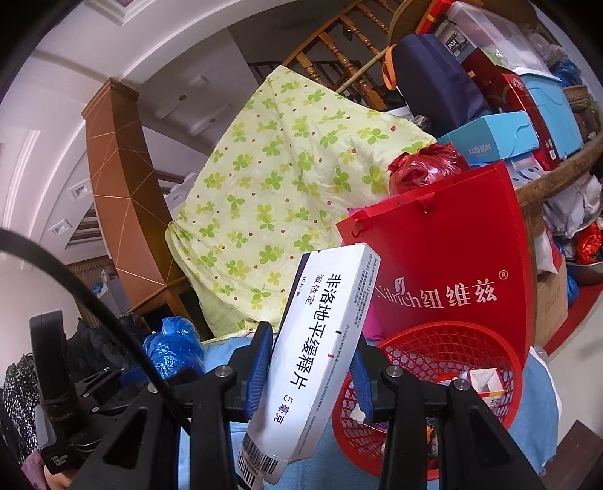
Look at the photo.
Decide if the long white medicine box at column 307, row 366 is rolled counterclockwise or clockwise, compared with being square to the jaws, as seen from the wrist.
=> clockwise
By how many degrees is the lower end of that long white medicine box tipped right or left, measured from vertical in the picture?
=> 20° left
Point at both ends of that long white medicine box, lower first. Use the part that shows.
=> column 257, row 487 and column 350, row 239
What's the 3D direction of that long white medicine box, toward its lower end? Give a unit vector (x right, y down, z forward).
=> (-0.34, 0.87, -0.35)
